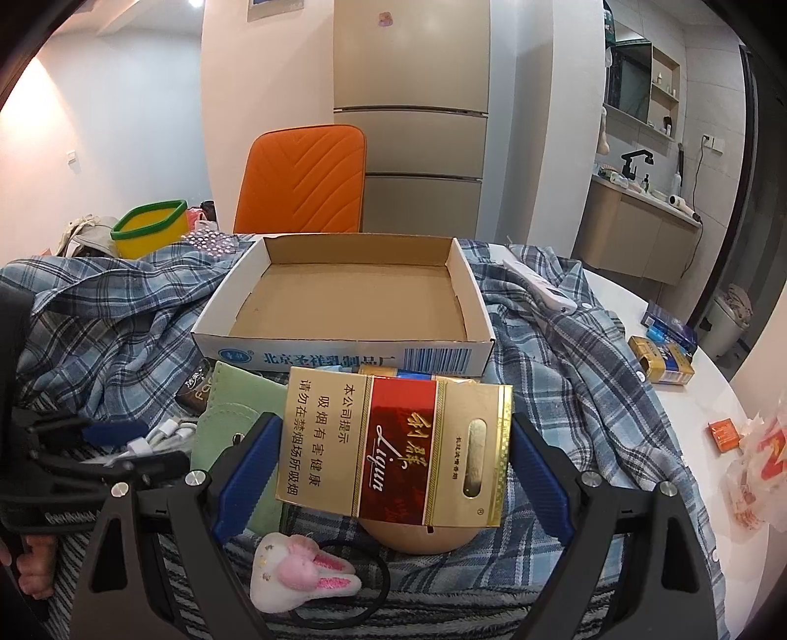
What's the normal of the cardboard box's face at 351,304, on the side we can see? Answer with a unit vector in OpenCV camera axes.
x=0.03, y=-0.77, z=-0.64
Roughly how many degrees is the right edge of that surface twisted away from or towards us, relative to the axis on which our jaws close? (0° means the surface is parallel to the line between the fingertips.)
2° away from us
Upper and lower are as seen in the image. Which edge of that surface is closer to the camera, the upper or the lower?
The lower edge
